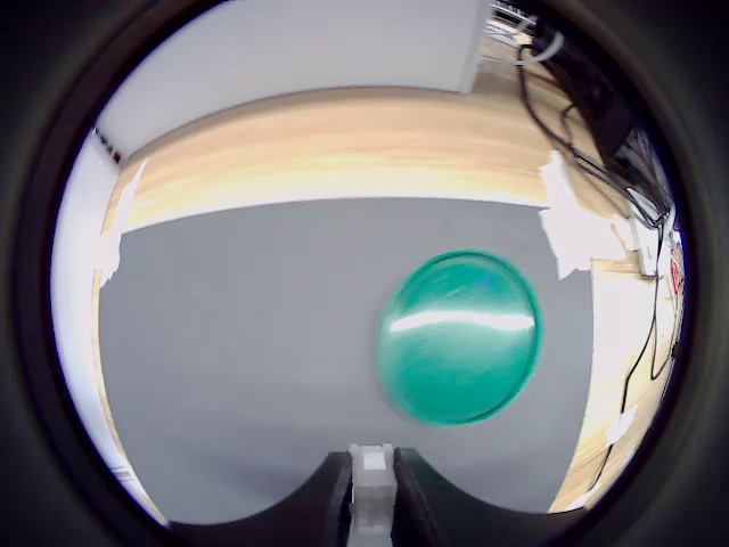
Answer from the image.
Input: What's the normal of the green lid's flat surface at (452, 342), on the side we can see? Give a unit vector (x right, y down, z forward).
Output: x=-0.06, y=-0.22, z=-0.97
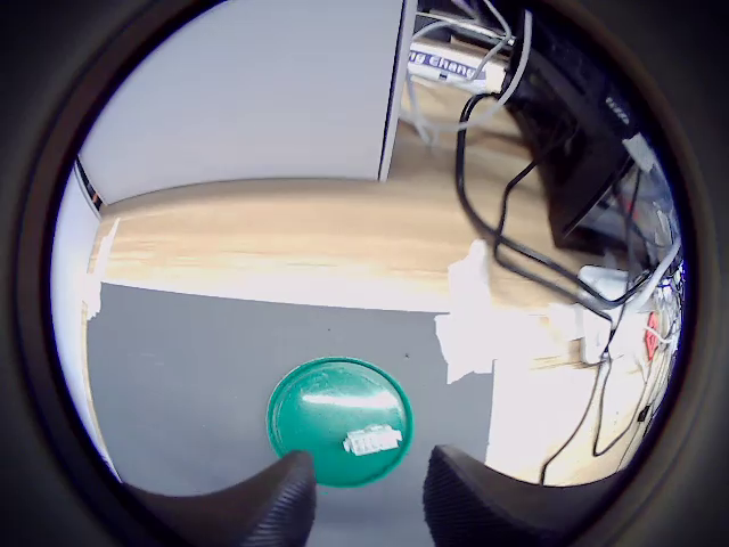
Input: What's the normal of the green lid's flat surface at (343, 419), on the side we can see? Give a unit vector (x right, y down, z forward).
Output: x=0.03, y=-0.35, z=-0.94
